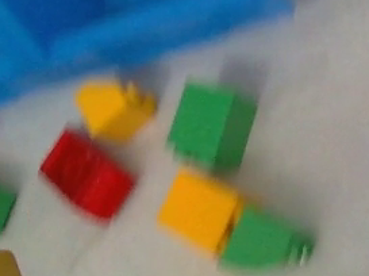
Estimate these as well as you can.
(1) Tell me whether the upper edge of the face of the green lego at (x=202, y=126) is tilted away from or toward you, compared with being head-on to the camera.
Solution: away from me
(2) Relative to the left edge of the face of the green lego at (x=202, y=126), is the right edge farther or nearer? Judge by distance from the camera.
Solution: nearer
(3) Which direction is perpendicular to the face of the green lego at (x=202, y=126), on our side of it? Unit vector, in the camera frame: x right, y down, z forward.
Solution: [-0.48, -0.21, -0.85]
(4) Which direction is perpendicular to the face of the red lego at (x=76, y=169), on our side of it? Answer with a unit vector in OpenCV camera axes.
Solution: [-0.51, -0.21, -0.83]
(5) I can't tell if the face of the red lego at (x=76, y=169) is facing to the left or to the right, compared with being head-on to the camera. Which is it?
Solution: to the left
